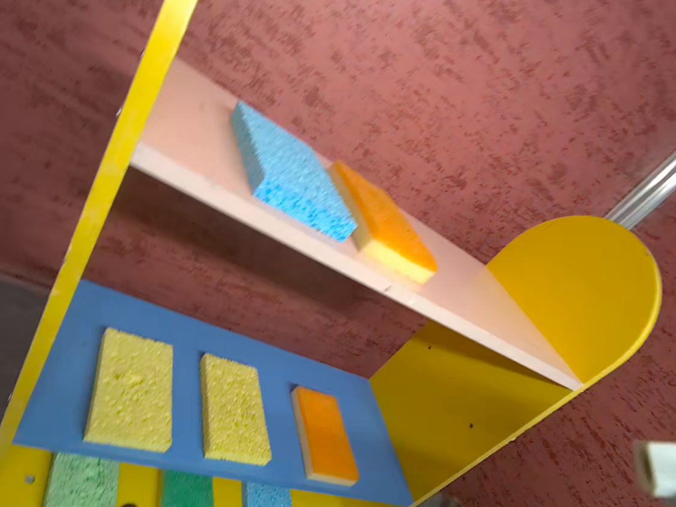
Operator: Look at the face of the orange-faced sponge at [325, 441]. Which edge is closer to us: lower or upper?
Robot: Lower
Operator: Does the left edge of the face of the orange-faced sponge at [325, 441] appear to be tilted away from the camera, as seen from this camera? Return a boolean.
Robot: False
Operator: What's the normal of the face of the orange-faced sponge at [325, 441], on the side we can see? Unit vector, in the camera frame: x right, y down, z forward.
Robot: x=0.57, y=-0.73, z=-0.38
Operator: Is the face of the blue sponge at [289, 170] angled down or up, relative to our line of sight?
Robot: Up
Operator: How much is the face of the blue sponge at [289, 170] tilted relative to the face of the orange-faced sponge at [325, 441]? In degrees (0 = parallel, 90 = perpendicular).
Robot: 3 deg
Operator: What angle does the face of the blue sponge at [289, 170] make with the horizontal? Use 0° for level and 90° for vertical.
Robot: 1 deg
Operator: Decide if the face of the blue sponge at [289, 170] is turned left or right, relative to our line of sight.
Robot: Right
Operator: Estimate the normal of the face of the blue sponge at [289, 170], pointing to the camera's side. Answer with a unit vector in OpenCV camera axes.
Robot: x=0.61, y=-0.72, z=-0.35
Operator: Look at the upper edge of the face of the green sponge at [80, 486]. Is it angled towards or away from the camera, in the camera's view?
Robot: Away
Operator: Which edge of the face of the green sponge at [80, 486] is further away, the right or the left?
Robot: Right
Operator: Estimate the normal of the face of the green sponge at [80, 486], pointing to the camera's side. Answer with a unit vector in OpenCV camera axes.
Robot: x=0.61, y=-0.70, z=-0.37
